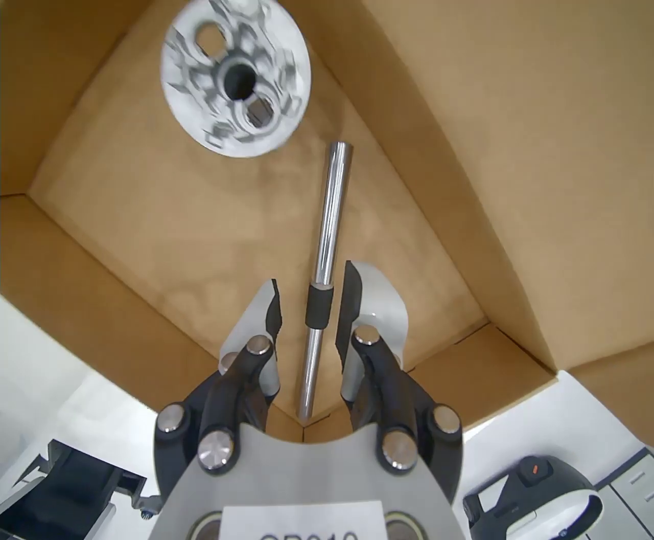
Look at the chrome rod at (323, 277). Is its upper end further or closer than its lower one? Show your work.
Ends: upper (342, 141); lower (302, 422)
Axis, lower to upper (right, down, forward): x=0.13, y=-0.92, z=-0.37
Result: Closer.
